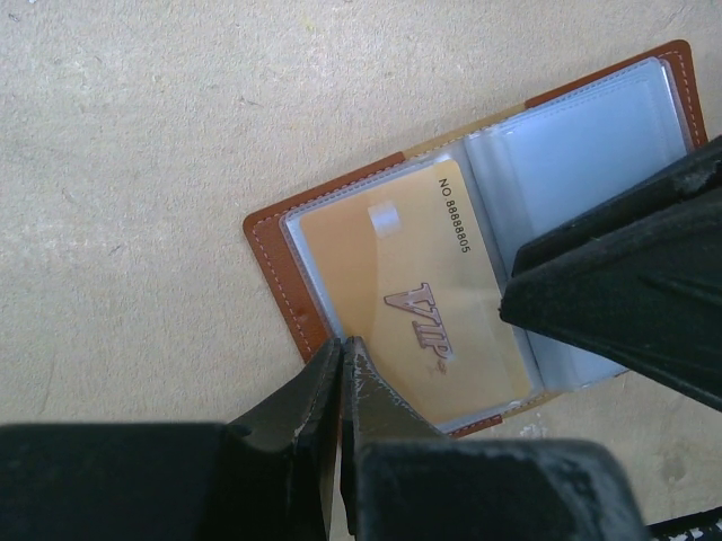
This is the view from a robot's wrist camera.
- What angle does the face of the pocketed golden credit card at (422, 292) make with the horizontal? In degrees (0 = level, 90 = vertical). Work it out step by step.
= Normal (right, down, forward): x=0.06, y=0.18, z=-0.98
Up: x=0.21, y=0.06, z=-0.97
Result: 11 degrees
